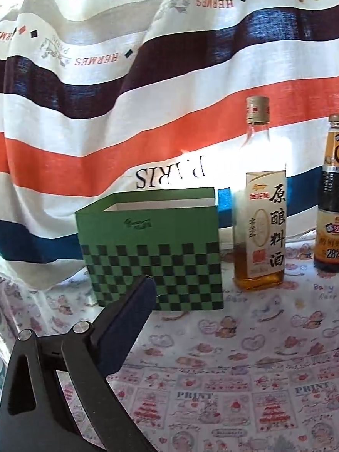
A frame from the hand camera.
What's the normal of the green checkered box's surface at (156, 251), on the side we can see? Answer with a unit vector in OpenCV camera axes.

x=-0.18, y=0.31, z=-0.93

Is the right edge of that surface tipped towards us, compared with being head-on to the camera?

yes

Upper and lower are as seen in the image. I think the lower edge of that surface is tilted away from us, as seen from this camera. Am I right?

yes

